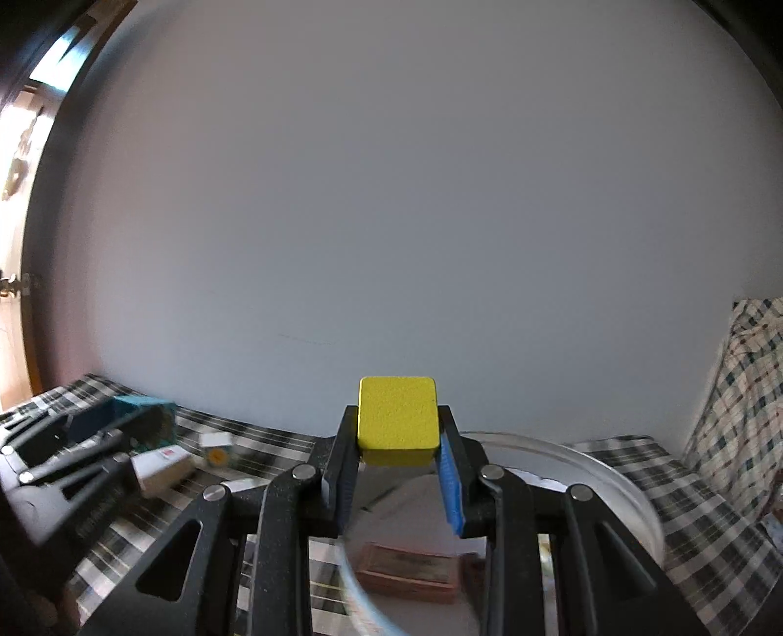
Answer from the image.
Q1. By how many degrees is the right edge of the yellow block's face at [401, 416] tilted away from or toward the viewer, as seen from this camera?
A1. 3 degrees away

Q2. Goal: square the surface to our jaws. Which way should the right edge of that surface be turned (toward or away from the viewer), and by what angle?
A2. Turn it 1 degree toward the viewer

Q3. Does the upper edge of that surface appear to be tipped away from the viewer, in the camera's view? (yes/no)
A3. Yes

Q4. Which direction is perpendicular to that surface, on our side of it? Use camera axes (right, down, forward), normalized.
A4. [0.02, -0.68, -0.74]

